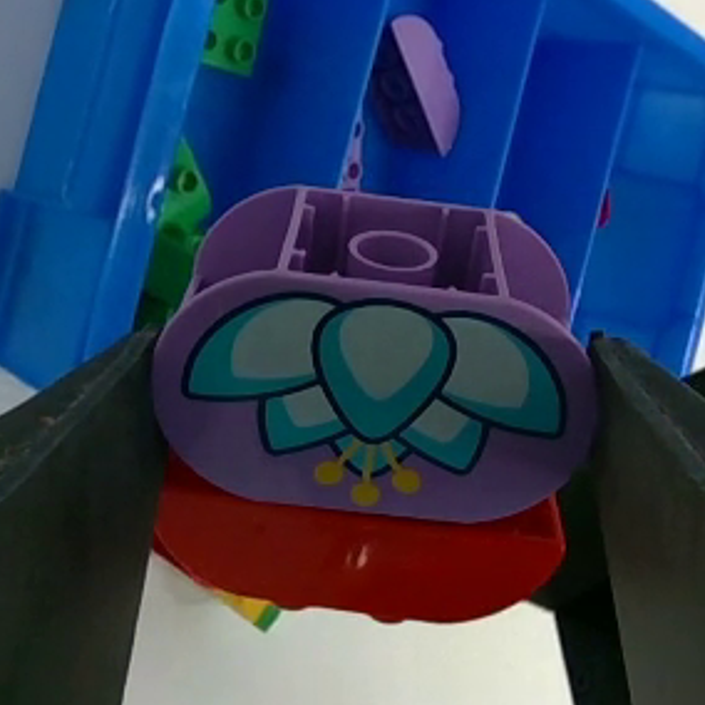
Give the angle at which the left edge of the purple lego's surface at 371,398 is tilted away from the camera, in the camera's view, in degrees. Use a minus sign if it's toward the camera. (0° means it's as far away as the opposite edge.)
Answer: 4
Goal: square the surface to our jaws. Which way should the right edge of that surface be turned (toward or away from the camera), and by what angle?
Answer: turn it away from the camera by 1°
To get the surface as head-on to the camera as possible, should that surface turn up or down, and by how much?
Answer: turn it up by 33°
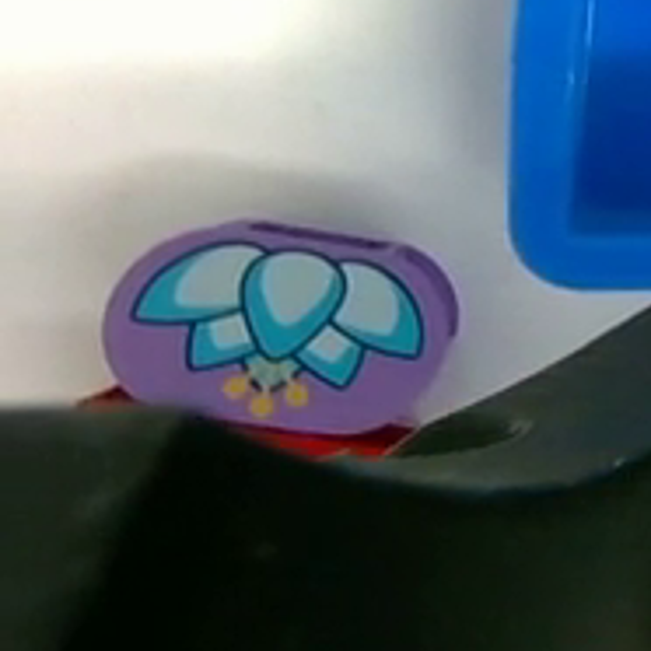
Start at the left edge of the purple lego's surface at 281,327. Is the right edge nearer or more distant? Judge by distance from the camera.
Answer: nearer
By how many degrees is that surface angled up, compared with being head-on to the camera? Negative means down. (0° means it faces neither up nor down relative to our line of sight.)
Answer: -6
